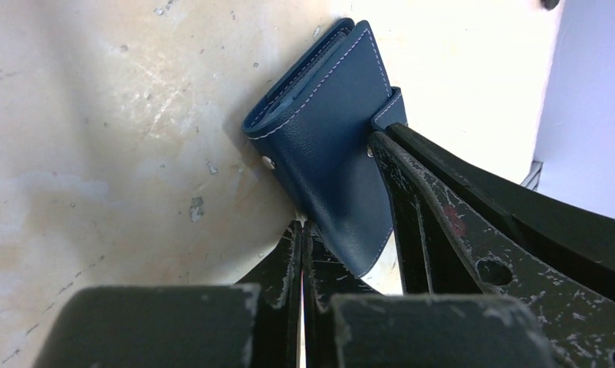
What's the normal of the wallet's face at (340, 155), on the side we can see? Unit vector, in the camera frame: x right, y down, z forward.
[0.71, 0.19, -0.68]

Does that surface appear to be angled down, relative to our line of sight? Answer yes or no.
yes

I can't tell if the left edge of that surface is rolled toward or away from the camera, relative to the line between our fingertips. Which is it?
toward the camera

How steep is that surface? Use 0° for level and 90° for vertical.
2°

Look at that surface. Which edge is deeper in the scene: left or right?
the right edge

